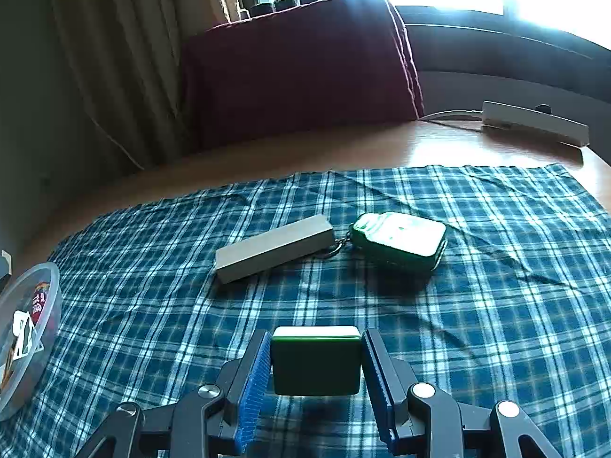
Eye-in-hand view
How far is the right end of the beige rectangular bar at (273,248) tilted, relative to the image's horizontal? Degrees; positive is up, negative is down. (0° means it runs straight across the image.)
21
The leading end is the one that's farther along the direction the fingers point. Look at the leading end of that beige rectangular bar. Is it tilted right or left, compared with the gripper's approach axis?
Right.
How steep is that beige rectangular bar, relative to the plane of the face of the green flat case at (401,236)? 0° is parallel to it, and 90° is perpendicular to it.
3 deg.
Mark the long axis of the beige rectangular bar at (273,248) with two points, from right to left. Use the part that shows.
(332,226) and (214,272)
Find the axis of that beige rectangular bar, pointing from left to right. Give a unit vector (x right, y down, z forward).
(0.92, -0.35, 0.20)
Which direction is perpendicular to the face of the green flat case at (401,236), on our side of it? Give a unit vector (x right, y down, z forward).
(-0.21, -0.78, -0.59)
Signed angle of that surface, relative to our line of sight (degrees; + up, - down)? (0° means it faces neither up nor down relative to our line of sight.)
50
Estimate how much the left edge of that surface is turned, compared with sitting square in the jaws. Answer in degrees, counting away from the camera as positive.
11
